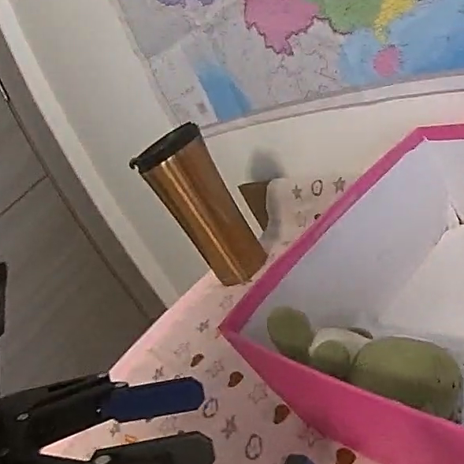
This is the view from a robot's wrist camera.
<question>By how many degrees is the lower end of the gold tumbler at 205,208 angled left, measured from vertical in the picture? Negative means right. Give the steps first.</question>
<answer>Ends: lower 251,279; upper 161,137
Result: -33</answer>
